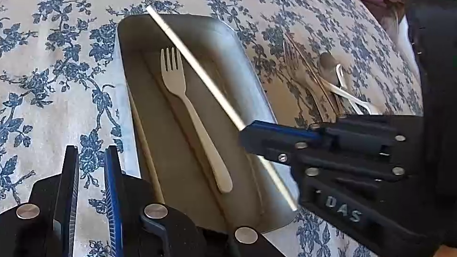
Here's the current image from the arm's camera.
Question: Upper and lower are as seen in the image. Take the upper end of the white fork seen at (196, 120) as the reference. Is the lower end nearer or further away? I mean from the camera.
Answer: nearer

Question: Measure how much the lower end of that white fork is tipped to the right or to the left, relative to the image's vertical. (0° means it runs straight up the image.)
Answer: right by 27 degrees

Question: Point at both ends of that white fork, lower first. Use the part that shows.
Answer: (229, 191) and (159, 51)

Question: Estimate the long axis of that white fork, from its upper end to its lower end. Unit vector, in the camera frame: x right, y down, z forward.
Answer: x=0.47, y=0.85, z=-0.24

